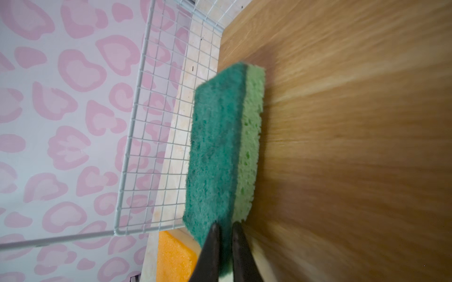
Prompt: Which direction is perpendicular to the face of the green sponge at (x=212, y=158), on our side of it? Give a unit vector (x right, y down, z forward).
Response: x=-0.81, y=-0.08, z=-0.58

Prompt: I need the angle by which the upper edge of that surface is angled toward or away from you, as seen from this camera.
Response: 3° away.

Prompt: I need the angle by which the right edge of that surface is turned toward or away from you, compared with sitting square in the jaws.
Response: 55° toward.

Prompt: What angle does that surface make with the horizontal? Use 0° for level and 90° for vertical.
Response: 3°.

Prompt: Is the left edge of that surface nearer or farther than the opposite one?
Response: Farther.

